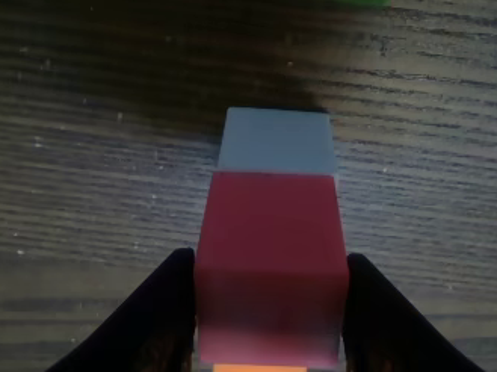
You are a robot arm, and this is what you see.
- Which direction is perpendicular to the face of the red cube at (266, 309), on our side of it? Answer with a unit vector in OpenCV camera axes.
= (-0.07, 0.44, -0.89)
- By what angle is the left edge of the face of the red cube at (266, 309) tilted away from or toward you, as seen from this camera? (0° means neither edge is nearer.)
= 2 deg away from me
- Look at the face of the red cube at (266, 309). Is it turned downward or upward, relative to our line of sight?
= Downward
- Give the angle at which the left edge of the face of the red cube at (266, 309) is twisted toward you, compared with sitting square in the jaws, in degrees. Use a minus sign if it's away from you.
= 2
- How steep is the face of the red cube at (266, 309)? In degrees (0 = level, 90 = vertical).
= 11 deg
